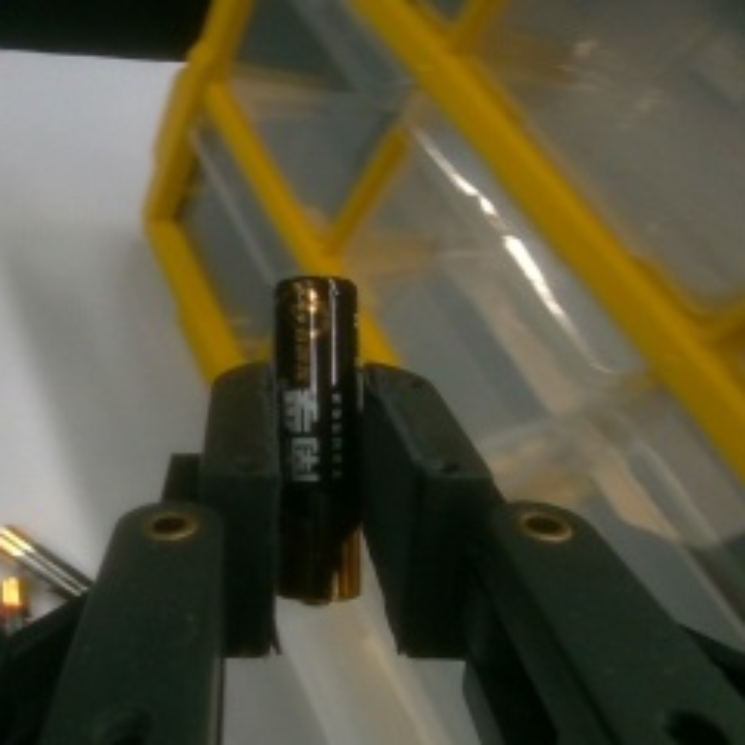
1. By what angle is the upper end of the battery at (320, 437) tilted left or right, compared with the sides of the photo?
2 degrees left
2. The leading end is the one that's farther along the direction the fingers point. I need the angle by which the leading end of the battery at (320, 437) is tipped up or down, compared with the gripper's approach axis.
56 degrees up
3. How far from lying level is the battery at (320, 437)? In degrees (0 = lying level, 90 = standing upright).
19 degrees
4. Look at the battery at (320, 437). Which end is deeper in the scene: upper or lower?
the upper end
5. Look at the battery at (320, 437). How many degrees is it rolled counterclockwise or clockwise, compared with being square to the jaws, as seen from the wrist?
1 degree counterclockwise
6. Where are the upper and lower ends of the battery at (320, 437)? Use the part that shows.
(313, 277) and (327, 603)
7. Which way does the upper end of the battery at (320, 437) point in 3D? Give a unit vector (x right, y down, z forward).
[-0.06, -0.96, 0.26]
